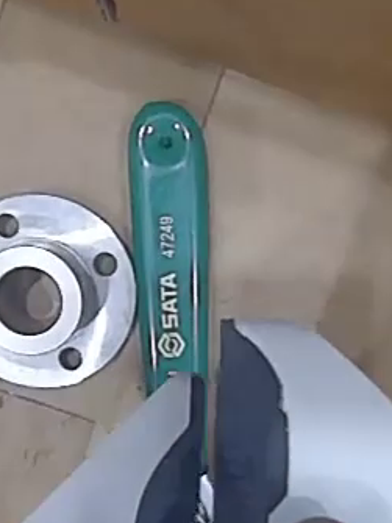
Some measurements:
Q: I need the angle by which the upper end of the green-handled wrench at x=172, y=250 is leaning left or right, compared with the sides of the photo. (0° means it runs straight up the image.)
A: 2° left
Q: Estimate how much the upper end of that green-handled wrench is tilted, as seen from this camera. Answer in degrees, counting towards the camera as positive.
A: 3
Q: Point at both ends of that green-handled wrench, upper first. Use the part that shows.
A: x=167, y=102 and x=177, y=391
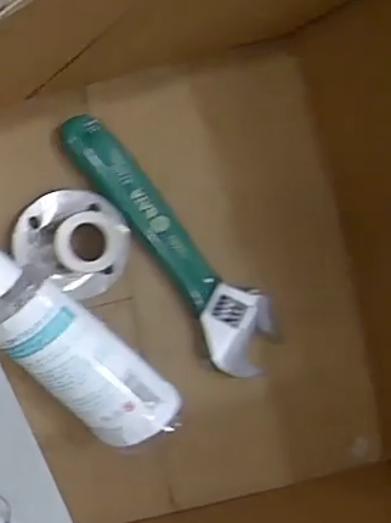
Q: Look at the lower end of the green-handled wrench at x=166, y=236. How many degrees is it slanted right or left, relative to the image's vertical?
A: 38° right
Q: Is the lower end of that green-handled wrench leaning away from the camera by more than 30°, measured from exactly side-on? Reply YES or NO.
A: NO
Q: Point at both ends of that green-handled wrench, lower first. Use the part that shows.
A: x=269, y=370 and x=68, y=118
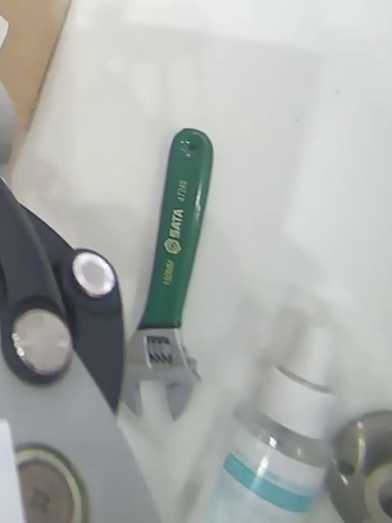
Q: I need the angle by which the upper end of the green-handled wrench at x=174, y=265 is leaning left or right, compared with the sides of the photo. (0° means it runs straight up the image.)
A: 9° right
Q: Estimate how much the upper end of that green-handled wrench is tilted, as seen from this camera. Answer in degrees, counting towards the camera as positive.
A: 8
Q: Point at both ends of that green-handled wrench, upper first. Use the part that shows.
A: x=193, y=129 and x=146, y=419
